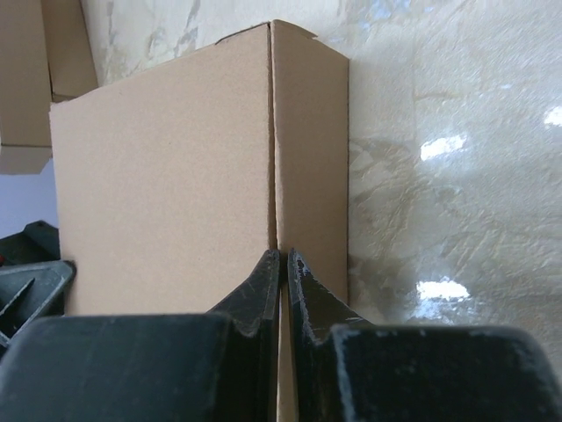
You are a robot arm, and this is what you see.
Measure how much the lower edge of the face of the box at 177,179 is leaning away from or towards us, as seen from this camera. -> 2° away.
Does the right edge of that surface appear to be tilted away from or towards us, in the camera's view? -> Towards.
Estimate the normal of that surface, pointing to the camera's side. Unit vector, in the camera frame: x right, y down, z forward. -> x=-0.62, y=0.08, z=-0.78
